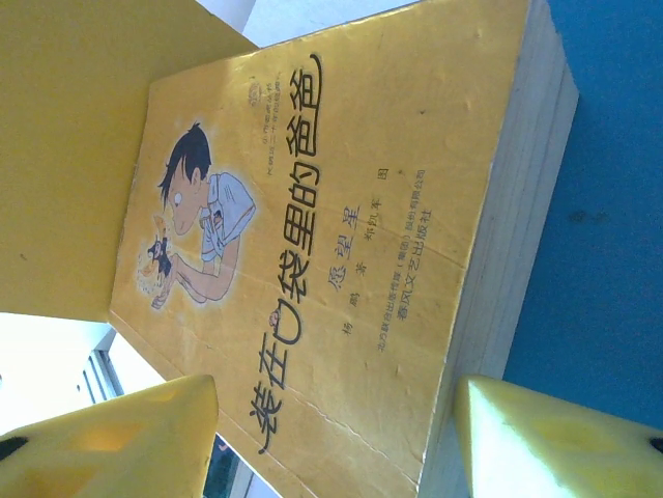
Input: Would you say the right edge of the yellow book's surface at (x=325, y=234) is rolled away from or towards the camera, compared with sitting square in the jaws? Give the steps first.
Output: Normal (right, down, forward): [-0.70, -0.11, -0.71]
Line between the fingertips: [1.00, 0.01, 0.00]
Result: Towards the camera
